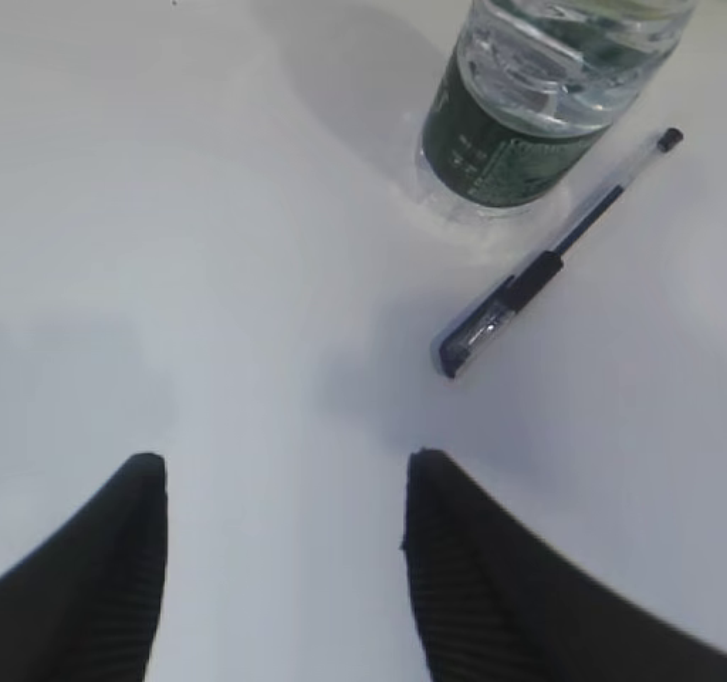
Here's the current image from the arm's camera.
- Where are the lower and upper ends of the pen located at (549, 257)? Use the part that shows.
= (440, 369) and (675, 128)
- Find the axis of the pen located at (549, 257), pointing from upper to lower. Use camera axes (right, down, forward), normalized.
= x=-0.68, y=0.68, z=-0.27
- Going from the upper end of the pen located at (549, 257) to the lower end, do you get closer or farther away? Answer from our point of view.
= closer
